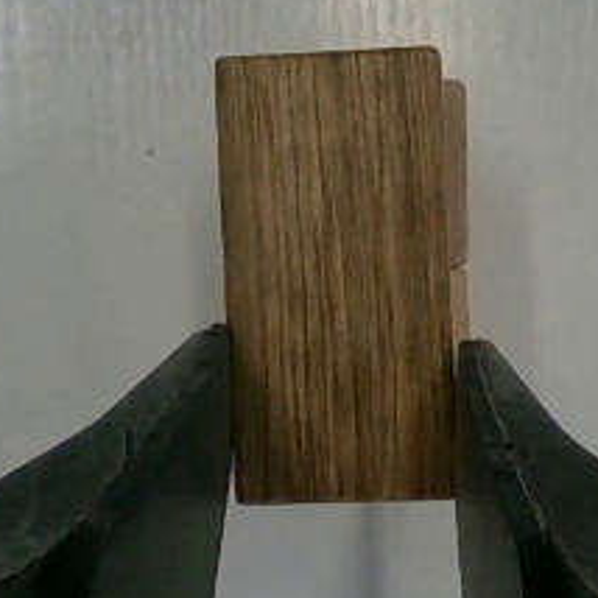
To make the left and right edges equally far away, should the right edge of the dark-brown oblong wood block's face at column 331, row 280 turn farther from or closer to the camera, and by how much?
turn it farther from the camera by 6°
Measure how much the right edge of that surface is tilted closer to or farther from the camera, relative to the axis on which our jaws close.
closer by 2°
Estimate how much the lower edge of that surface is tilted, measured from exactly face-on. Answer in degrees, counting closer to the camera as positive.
-4
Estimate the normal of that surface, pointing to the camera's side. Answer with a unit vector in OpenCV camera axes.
x=-0.13, y=0.08, z=-0.99
